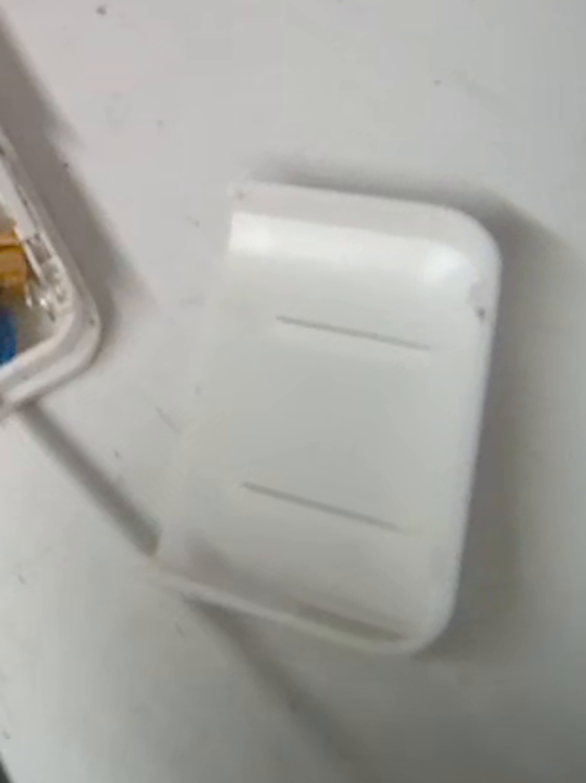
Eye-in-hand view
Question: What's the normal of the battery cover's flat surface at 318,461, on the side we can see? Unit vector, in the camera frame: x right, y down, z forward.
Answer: (-0.08, -0.30, -0.95)

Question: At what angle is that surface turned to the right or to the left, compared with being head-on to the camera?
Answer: left by 4°

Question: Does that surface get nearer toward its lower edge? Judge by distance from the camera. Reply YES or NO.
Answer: YES

